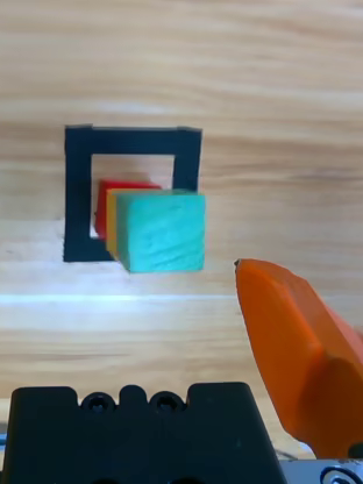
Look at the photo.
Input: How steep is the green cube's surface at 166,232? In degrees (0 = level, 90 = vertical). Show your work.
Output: Normal (right, down, forward): x=0.32, y=0.19, z=-0.93
Up: x=0.27, y=0.19, z=-0.94
Result: 3°
